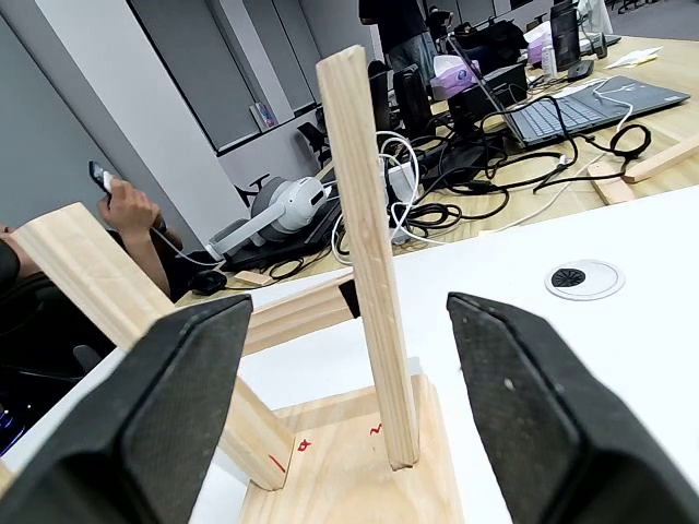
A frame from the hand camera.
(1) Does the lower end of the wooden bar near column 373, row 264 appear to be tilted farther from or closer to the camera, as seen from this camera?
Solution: Farther
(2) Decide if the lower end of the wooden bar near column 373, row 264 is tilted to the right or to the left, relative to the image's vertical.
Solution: Right
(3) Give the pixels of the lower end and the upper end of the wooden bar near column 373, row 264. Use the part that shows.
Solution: column 407, row 467 and column 338, row 50
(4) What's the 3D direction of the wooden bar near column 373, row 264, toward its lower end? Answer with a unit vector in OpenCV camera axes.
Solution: [0.18, 0.95, 0.27]
